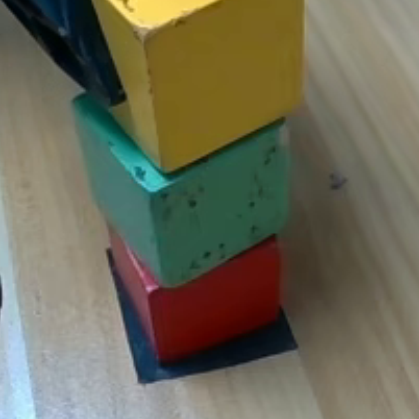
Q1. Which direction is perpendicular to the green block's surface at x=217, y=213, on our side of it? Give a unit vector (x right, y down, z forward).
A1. (0.52, 0.57, -0.64)

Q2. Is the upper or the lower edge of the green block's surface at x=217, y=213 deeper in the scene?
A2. Lower.

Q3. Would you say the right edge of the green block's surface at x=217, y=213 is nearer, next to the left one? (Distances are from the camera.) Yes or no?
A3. No.

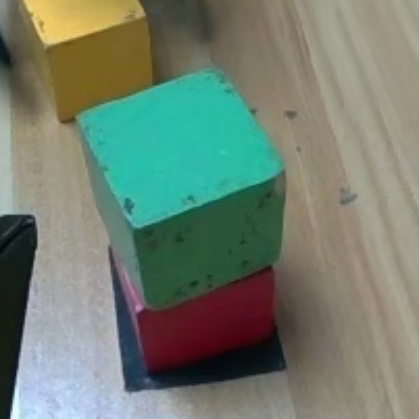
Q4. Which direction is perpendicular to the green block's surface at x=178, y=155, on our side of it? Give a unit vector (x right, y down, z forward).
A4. (-0.04, -0.62, -0.79)

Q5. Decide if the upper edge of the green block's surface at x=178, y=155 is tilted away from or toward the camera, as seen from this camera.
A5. Away.

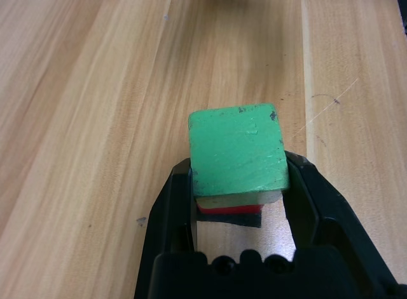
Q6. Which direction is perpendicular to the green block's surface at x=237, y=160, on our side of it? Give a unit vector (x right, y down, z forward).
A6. (-0.11, -0.34, -0.93)

